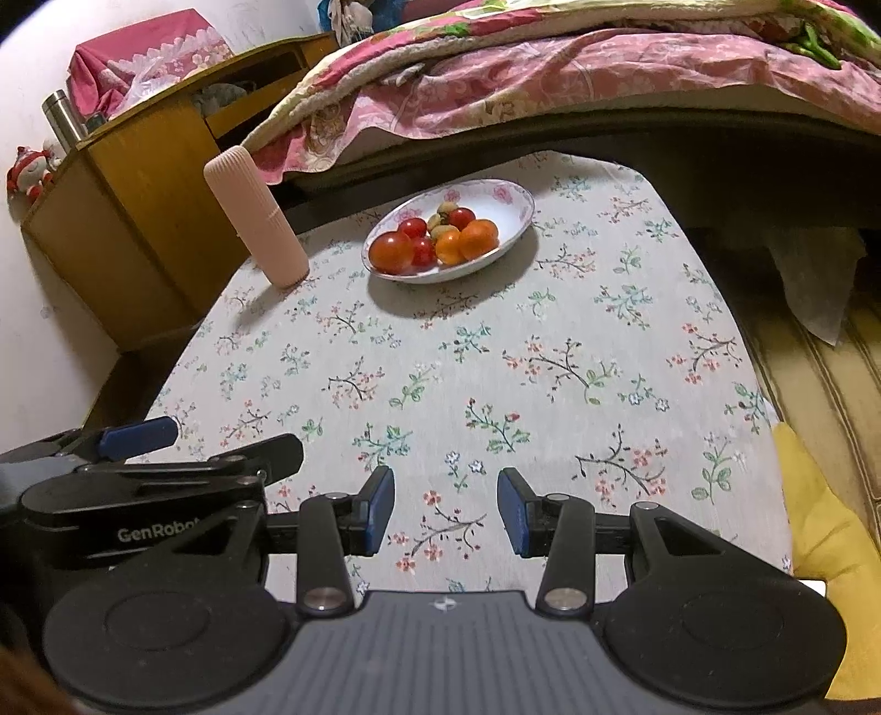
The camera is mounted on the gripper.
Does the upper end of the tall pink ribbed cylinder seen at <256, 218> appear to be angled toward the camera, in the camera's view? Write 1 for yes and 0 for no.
1
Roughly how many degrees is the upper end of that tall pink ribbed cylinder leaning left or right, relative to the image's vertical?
Left by 31 deg.
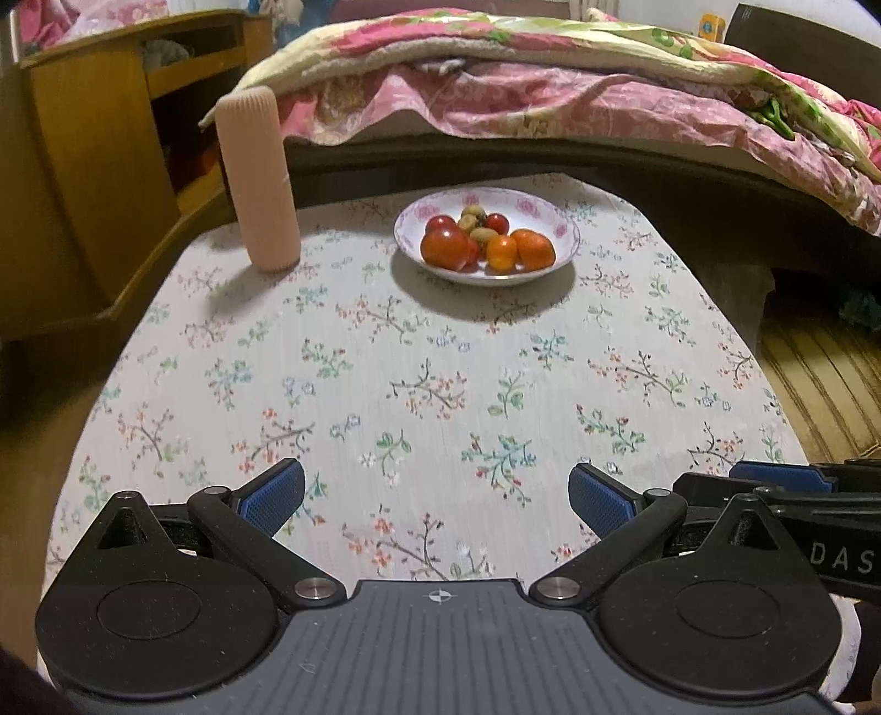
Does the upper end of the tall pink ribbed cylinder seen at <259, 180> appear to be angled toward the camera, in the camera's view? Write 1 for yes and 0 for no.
1
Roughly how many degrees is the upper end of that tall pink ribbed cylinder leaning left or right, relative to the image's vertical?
Left by 10 deg.
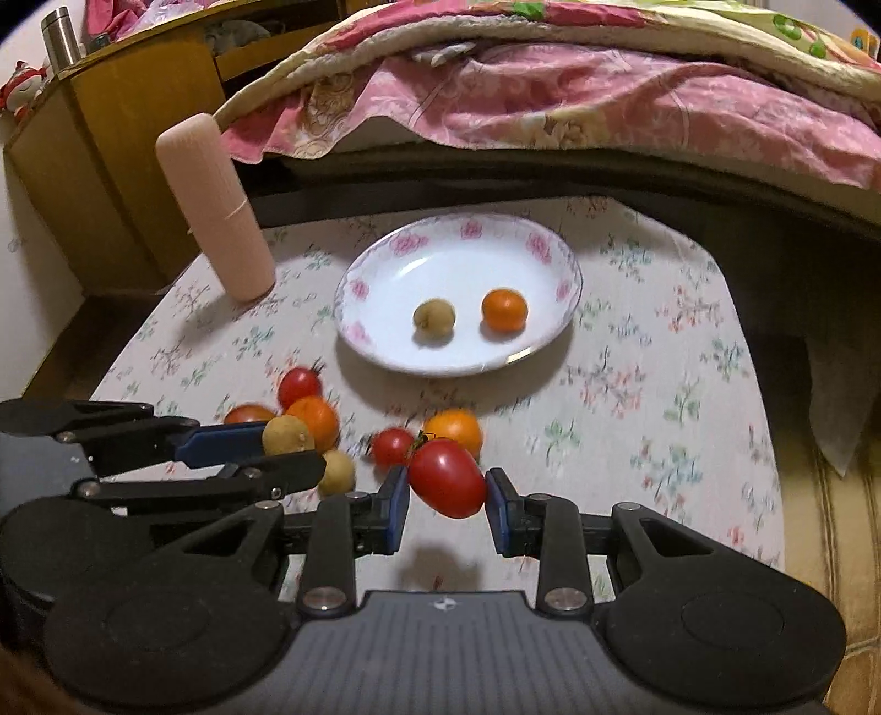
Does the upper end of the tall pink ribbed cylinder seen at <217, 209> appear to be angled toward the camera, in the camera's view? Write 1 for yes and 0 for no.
1
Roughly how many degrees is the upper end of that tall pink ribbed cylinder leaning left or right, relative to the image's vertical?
Left by 24 deg.
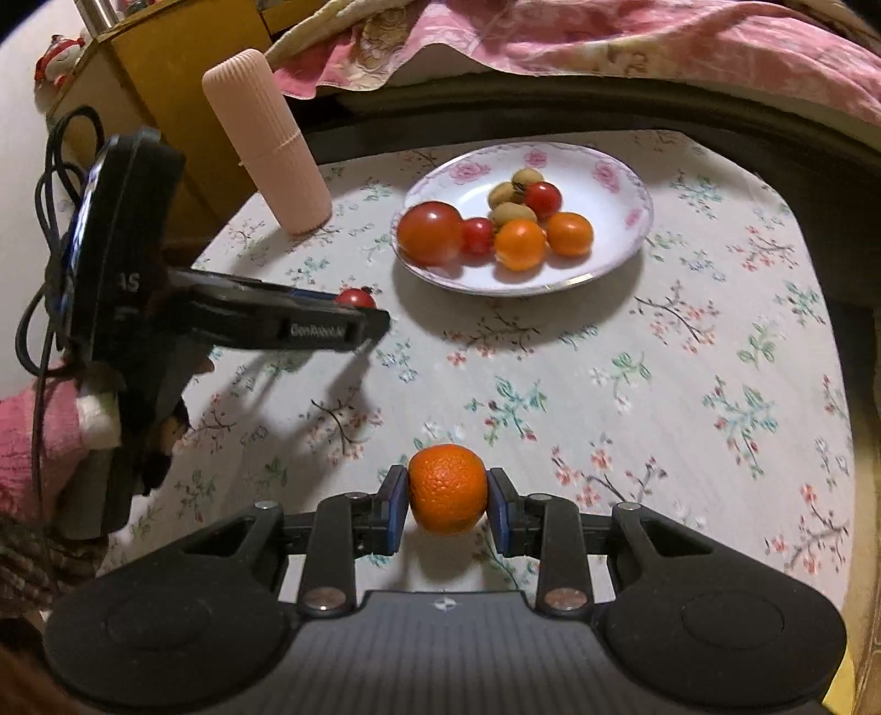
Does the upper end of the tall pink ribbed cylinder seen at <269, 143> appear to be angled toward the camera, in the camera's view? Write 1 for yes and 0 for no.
1
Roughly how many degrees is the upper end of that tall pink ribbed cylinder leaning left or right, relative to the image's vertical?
Left by 25 deg.
